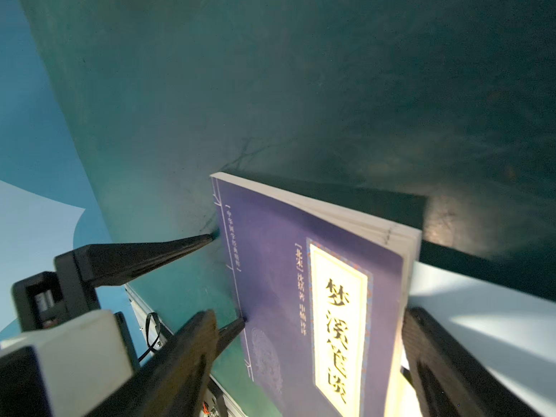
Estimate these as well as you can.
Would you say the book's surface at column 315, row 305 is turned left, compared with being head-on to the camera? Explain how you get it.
Normal (right, down, forward): (-0.73, 0.34, -0.60)
Result: Yes
